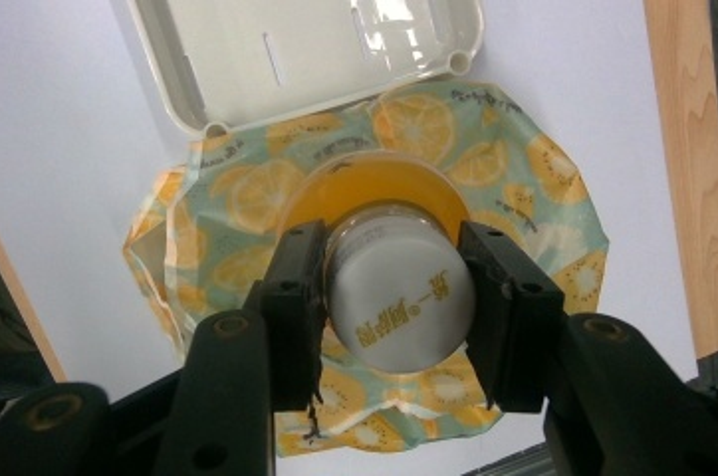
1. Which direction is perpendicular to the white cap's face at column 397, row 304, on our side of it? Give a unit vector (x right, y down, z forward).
(0.08, 0.12, -0.99)
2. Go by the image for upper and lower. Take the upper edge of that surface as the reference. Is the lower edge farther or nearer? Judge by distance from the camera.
Farther.
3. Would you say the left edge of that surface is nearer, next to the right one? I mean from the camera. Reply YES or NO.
YES
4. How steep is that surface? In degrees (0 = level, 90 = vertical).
6 degrees.
